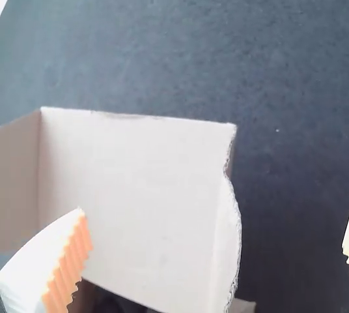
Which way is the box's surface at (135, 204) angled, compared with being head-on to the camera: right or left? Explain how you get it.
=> Normal (right, down, forward): (-0.47, 0.02, -0.88)
Result: left
